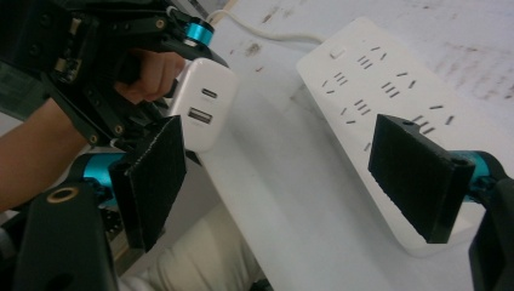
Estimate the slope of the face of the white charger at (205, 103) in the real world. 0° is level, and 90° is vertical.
67°
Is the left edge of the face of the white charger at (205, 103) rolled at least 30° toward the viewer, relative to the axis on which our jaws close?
No
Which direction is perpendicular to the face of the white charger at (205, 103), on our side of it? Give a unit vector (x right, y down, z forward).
(0.27, 0.24, -0.93)
